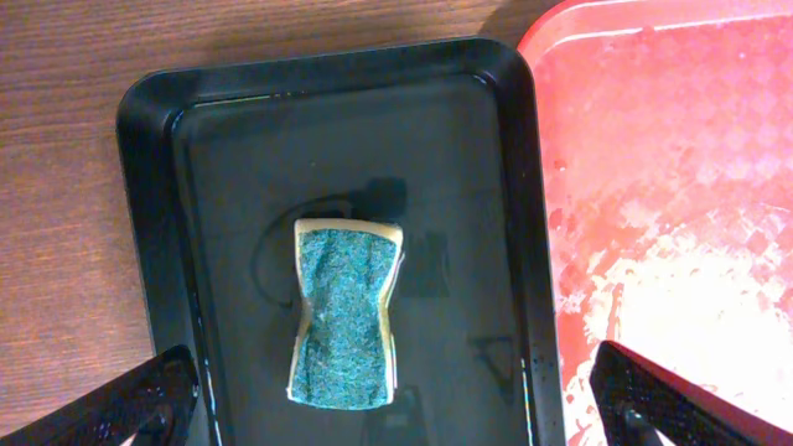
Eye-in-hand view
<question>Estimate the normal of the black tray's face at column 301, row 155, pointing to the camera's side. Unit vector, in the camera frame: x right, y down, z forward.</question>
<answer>(0.03, 0.07, -1.00)</answer>
